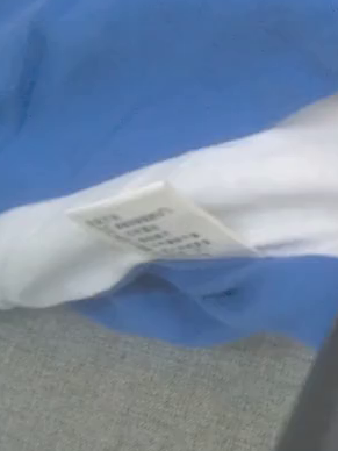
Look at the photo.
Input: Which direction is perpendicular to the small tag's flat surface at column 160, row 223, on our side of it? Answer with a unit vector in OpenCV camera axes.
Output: [-0.44, 0.71, -0.56]
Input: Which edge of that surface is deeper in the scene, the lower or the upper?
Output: The lower edge.
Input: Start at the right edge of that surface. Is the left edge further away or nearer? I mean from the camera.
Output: Further away.
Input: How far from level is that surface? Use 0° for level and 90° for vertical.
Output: 66 degrees.
